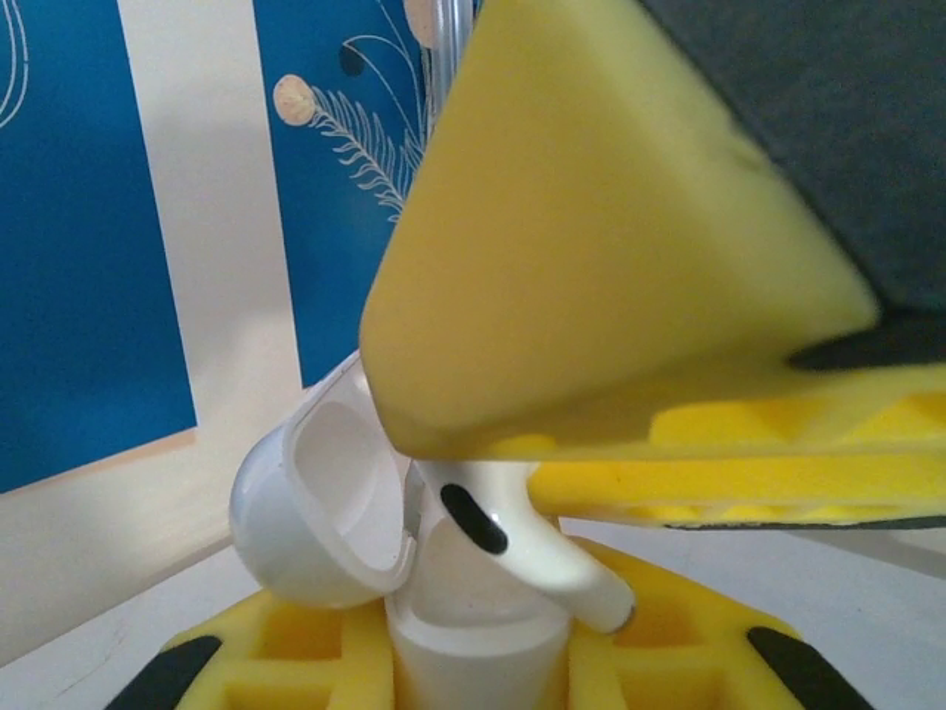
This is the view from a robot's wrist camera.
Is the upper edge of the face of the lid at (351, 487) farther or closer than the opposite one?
farther

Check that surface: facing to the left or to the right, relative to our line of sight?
right

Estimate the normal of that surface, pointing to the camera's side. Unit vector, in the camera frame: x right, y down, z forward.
(0.69, -0.68, -0.25)

